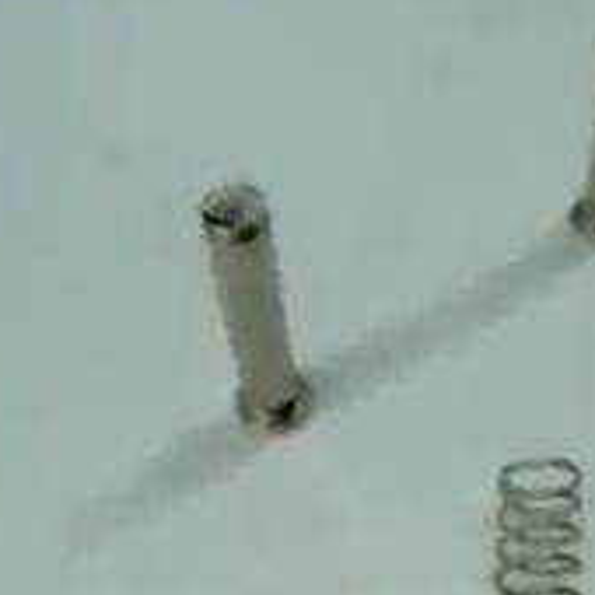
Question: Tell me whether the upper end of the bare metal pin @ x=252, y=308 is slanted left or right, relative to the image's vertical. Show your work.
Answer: Ends: upper x=232, y=184; lower x=276, y=431
Result: Left

